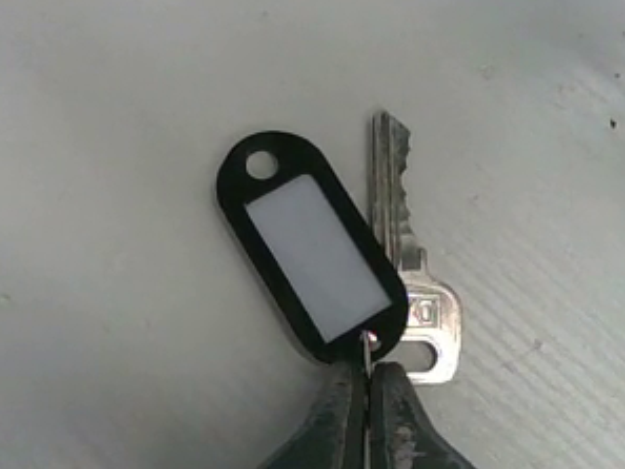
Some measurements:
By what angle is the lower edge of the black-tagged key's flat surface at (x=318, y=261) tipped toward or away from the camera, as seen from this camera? Toward by 12°.
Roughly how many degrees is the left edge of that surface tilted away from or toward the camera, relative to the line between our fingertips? Toward by 5°.
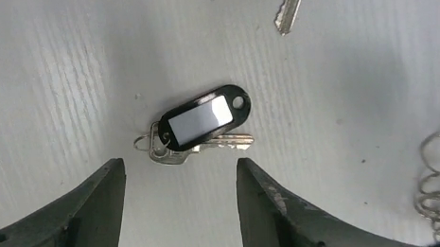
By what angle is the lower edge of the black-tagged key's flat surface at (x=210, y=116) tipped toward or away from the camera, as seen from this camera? Away by 13°.
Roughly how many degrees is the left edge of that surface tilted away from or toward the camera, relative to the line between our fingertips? Toward by 5°.
